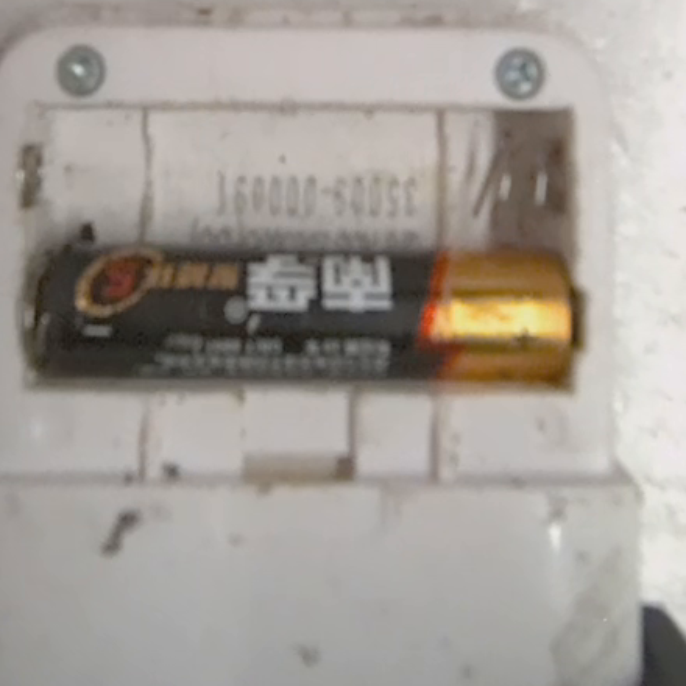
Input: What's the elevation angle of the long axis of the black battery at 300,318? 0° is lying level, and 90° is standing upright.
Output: 2 deg
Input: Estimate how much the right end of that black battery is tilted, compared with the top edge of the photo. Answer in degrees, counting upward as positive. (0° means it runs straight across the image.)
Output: -1
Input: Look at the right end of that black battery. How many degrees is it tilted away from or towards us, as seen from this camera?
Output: 0 deg
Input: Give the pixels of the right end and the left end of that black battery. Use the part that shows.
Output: 579,325 and 28,312
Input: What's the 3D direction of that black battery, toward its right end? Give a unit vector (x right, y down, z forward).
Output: [1.00, 0.00, 0.03]
